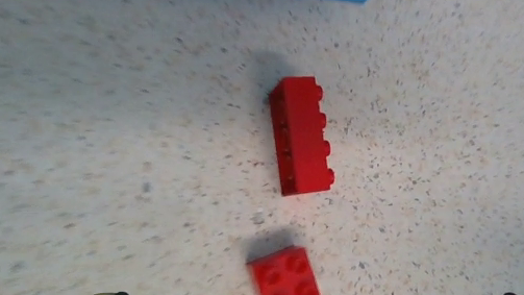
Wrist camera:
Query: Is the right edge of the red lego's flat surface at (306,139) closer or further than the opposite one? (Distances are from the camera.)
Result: further
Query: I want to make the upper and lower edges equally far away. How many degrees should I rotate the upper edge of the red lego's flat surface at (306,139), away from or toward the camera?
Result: turn it 11° toward the camera
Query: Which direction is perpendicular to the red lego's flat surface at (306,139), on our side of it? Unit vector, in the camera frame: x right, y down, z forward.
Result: x=0.22, y=-0.16, z=-0.96
